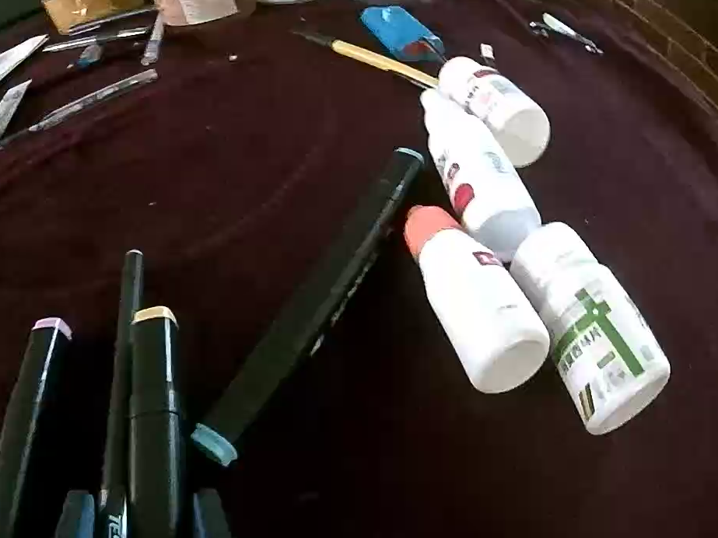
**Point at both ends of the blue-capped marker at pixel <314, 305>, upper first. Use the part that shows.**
<417, 151> and <202, 454>

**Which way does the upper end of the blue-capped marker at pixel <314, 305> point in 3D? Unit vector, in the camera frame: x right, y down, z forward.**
x=0.46, y=-0.66, z=0.60

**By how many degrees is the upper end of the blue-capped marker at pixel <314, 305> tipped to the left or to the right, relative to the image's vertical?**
right by 35°

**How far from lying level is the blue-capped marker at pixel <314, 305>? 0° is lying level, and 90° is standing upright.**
0°

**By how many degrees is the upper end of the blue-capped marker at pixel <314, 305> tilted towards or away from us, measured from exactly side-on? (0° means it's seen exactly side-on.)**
away by 36°

